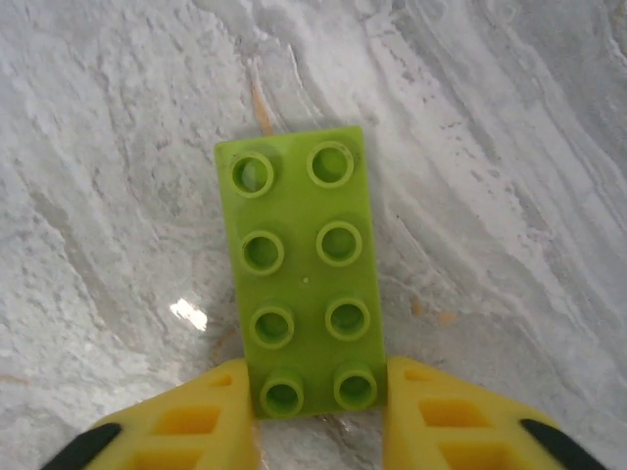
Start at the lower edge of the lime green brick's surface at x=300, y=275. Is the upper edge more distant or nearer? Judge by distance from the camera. nearer
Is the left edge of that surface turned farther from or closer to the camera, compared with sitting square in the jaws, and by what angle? 0 degrees
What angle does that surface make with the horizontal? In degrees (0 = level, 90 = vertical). 1 degree
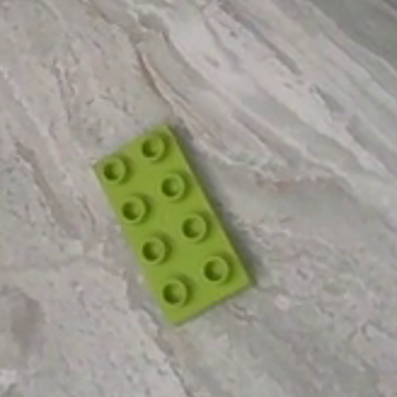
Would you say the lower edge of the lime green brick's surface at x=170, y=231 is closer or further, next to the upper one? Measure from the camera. closer
